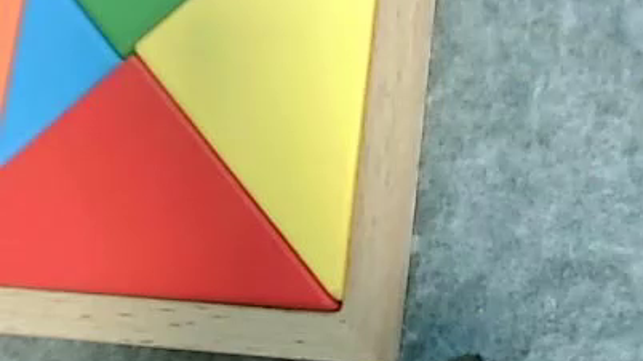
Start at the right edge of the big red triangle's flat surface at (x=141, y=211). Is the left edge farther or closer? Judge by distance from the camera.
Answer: farther
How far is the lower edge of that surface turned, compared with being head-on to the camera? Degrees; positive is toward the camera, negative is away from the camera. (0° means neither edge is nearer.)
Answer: 12
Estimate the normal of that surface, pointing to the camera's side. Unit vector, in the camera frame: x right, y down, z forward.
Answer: x=-0.37, y=-0.22, z=-0.90
